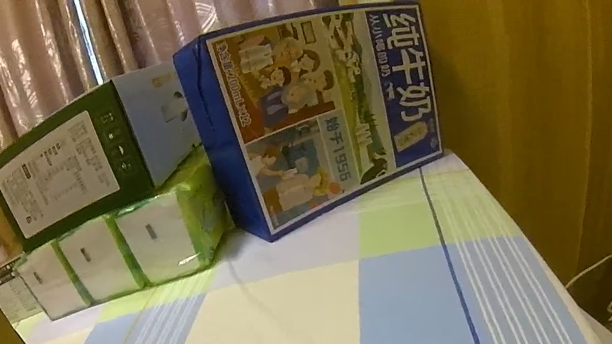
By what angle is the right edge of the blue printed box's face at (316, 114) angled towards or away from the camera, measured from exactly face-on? 34° away from the camera
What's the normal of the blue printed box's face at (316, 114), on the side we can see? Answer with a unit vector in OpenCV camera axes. [0.54, 0.10, -0.83]
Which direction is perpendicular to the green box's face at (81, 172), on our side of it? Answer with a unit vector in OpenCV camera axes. [-0.04, 0.32, -0.95]
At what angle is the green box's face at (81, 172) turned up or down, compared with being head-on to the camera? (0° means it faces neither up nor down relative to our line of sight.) 22° down
